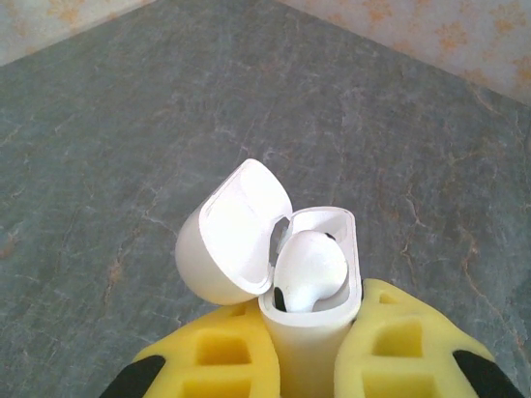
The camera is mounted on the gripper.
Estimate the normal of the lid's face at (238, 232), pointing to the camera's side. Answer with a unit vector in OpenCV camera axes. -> x=0.75, y=-0.57, z=-0.33
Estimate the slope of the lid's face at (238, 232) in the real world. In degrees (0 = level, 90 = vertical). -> 49 degrees
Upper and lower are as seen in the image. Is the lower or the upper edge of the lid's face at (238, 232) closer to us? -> lower
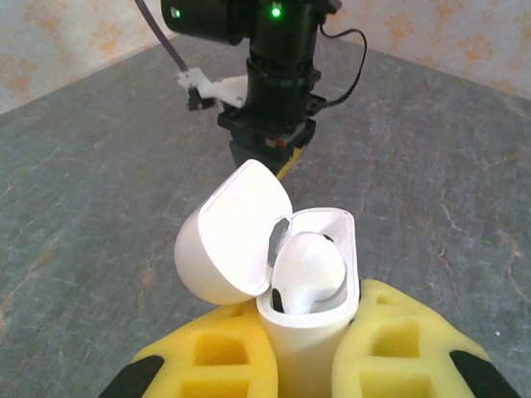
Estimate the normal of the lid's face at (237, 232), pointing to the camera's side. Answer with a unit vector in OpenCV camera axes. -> x=0.69, y=-0.49, z=-0.53
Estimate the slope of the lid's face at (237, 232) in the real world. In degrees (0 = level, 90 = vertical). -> 44 degrees
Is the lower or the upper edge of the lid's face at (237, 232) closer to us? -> lower
